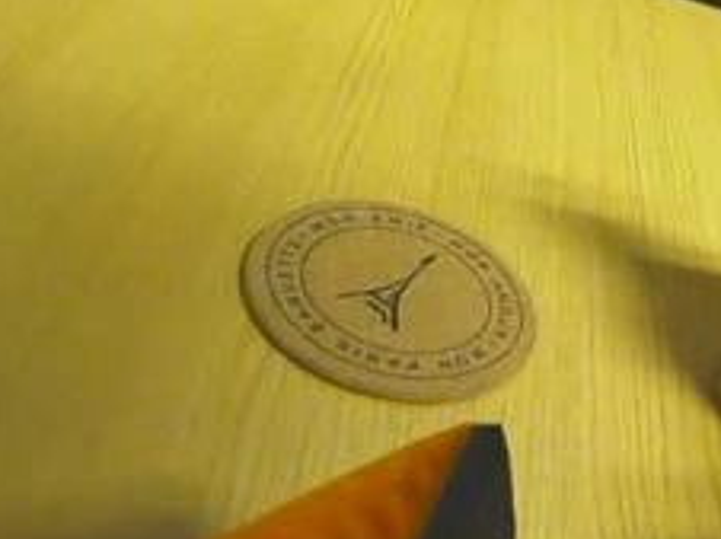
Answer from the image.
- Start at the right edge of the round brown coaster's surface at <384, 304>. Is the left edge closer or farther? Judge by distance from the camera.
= Closer
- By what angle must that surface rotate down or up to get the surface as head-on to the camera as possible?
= Turn it down by 44 deg
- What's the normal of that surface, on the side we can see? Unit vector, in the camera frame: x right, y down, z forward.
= [0.23, -0.69, -0.68]
